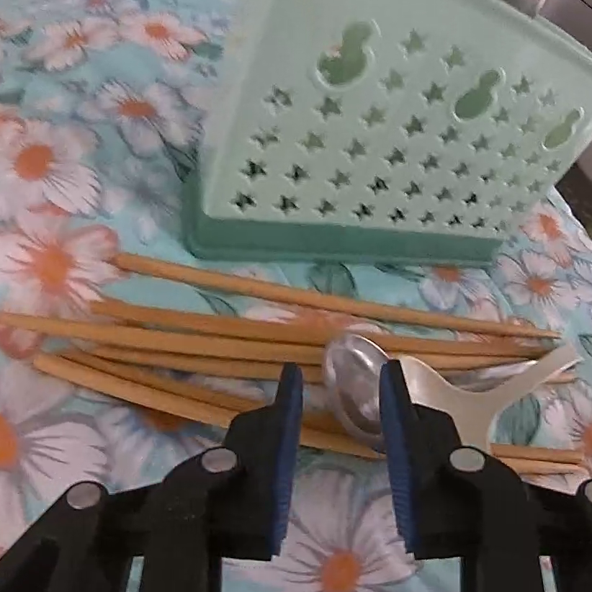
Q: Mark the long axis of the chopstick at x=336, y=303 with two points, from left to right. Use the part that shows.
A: x=113, y=261 and x=559, y=339
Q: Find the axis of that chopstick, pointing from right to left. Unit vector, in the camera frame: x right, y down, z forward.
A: (-0.94, -0.17, -0.30)
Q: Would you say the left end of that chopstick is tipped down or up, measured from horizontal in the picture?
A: Up.
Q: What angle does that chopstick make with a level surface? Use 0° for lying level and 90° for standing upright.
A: 2°.
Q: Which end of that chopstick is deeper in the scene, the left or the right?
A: Right.
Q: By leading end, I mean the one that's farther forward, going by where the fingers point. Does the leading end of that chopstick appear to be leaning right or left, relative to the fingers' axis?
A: Right.
